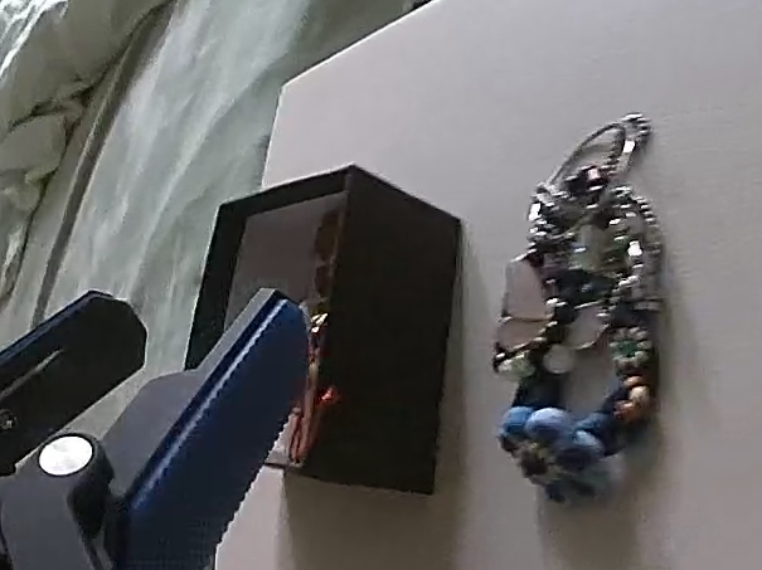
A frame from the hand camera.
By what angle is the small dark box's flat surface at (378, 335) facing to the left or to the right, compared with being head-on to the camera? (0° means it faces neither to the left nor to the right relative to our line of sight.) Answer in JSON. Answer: {"direction": "right", "degrees": 40}
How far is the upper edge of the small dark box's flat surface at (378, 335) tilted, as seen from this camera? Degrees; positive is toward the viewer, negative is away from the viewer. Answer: -4
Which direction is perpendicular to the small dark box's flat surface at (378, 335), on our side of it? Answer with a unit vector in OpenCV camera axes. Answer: [0.64, -0.10, -0.76]
